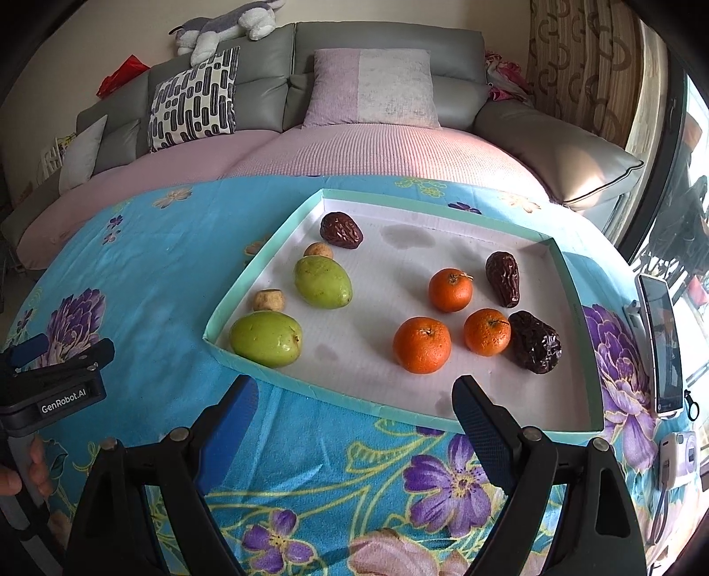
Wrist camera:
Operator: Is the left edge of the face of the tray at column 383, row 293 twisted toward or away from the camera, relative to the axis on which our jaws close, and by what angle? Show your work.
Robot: Normal (right, down, forward): (-0.01, -0.70, -0.72)
Line between the fingertips: (1.00, 0.00, 0.01)
Result: 1° away
